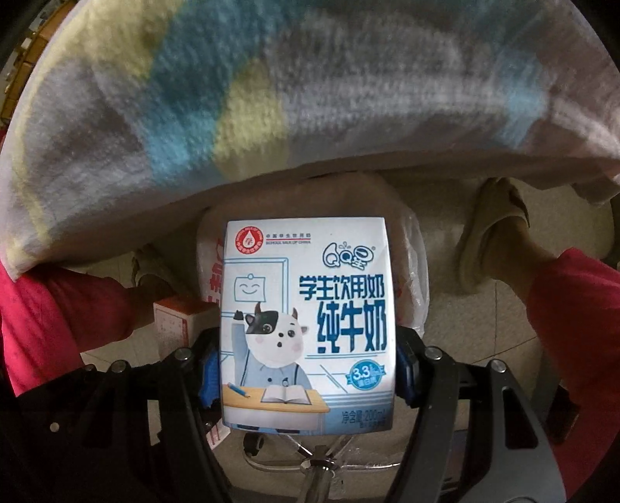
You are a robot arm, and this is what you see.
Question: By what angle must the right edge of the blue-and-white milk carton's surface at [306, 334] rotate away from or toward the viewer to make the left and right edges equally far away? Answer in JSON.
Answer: {"turn": "away", "degrees": 3}

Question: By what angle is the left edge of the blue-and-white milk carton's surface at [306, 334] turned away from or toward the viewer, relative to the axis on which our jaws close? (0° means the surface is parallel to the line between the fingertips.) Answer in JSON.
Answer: {"direction": "away", "degrees": 2}

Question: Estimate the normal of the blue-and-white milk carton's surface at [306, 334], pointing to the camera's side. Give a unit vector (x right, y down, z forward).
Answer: (-0.03, -0.29, -0.96)

